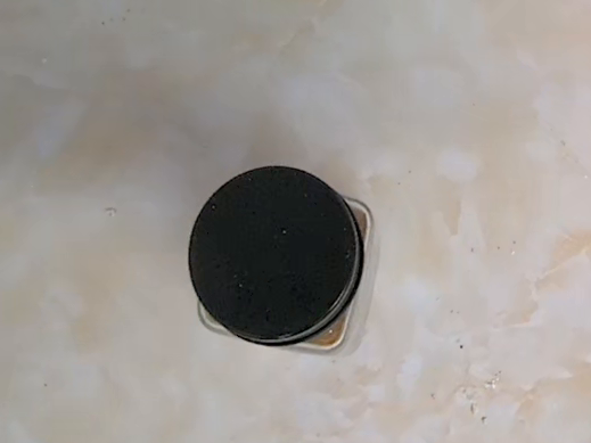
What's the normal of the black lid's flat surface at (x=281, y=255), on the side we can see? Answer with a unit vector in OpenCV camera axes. (-0.09, -0.14, -0.99)
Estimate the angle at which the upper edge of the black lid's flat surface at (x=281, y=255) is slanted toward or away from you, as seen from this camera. 6 degrees away from me
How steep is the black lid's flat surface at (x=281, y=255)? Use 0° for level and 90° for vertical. 2 degrees
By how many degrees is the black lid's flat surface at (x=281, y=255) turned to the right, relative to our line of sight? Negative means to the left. -6
